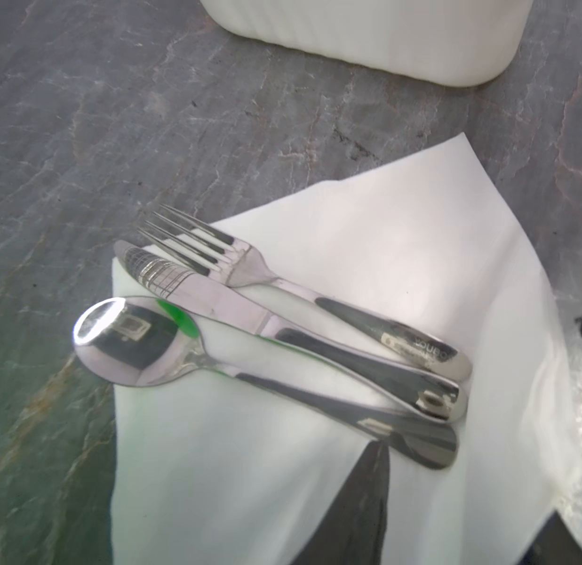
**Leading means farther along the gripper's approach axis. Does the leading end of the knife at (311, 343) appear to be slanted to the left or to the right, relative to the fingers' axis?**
Left.

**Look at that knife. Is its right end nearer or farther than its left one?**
Nearer.

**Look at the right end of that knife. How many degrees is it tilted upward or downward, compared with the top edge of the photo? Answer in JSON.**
{"direction": "down", "degrees": 24}

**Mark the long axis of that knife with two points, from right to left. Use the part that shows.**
(465, 411) and (107, 253)

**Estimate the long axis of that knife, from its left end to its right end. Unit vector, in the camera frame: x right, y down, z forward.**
[0.80, 0.34, -0.50]

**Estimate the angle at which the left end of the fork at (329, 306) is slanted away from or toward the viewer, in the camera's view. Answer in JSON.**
{"direction": "away", "degrees": 29}

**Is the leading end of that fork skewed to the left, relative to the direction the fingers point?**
Yep.

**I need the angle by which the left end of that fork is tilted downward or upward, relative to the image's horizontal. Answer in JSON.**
{"direction": "up", "degrees": 25}

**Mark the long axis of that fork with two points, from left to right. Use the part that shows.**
(143, 221) and (471, 371)

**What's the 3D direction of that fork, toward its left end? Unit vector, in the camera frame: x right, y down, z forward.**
[-0.78, -0.37, 0.50]

